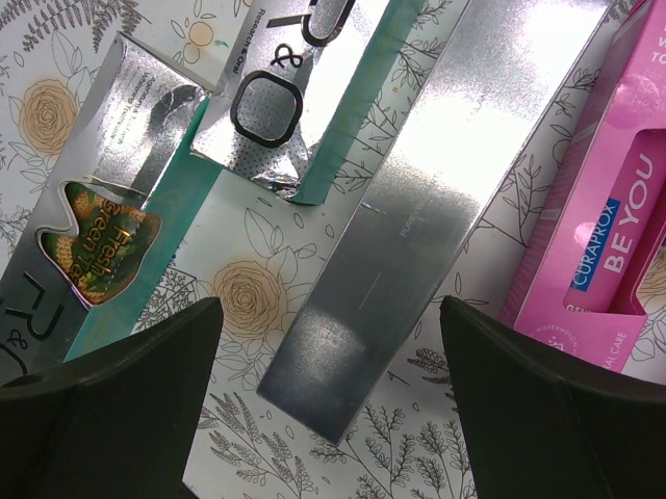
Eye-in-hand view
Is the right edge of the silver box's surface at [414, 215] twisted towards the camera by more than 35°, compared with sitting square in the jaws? No.
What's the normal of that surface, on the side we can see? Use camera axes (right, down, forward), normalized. [-0.24, 0.09, -0.97]
